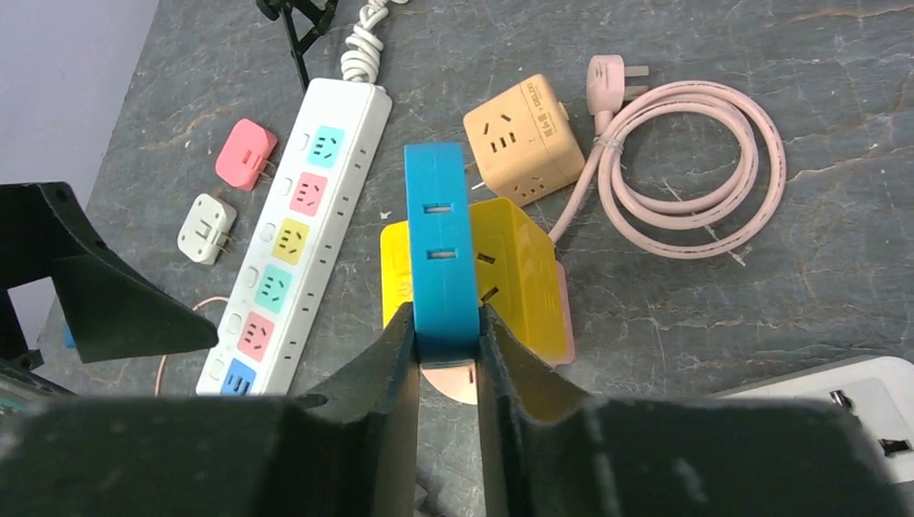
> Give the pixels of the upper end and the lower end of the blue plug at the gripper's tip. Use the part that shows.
(434, 142) and (450, 365)
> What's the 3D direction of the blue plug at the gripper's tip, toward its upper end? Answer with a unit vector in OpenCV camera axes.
(-0.08, -0.97, 0.22)
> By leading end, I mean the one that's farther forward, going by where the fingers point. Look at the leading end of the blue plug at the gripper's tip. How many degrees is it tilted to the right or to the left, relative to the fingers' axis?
5° to the left
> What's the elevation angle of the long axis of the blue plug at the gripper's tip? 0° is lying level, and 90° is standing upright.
2°
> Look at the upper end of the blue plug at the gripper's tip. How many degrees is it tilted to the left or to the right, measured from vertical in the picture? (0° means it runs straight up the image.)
4° to the left
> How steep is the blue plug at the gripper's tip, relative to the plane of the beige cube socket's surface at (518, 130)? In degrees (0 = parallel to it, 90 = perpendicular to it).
0°
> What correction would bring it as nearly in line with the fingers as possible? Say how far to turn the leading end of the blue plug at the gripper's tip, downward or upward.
turn it 26° downward
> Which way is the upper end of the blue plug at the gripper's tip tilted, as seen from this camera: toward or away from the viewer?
away from the viewer
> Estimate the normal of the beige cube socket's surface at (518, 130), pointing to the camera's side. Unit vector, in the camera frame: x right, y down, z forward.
(-0.46, -0.17, -0.87)
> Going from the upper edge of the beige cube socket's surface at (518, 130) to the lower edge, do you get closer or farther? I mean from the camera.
closer
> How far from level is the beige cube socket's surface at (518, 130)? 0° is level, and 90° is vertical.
2°
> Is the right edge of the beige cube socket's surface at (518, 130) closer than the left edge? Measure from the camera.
yes
